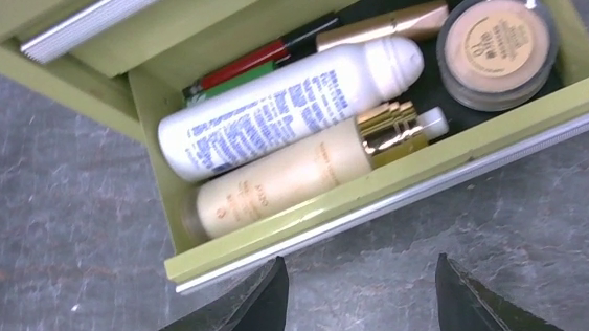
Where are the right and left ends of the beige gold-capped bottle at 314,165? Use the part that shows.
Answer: 441,107 and 184,224
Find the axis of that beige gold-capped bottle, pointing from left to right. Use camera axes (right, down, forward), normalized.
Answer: x=0.88, y=-0.41, z=-0.22
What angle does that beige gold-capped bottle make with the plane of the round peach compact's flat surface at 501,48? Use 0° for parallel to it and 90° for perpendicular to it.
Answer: 2 degrees
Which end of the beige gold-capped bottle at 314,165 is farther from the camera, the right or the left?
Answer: The left end
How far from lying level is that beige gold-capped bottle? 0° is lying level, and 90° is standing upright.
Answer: 2 degrees
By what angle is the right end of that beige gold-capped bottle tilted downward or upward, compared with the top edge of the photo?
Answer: Upward by 24 degrees
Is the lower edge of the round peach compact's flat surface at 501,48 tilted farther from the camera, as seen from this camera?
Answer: Nope
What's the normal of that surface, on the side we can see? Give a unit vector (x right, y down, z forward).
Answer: x=-0.36, y=-0.20, z=-0.91
